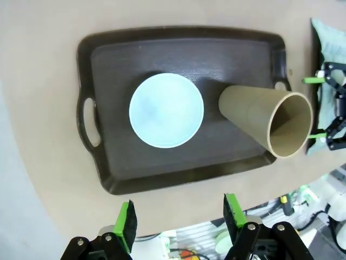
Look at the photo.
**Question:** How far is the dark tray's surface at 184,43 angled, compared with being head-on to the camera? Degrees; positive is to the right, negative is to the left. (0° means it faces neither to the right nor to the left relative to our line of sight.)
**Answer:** 16

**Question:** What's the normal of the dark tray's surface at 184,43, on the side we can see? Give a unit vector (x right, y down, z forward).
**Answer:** (0.21, 0.31, -0.93)

